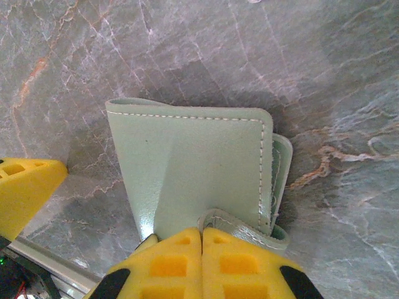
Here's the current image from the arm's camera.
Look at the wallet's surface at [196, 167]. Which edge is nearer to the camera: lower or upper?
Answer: The upper edge.
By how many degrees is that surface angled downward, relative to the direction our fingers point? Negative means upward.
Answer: 3
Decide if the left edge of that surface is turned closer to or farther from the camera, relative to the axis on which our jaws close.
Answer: Farther from the camera.
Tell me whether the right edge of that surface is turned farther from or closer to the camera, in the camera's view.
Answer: Closer to the camera.
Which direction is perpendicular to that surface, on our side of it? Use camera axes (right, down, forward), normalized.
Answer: (-0.43, 0.44, -0.79)
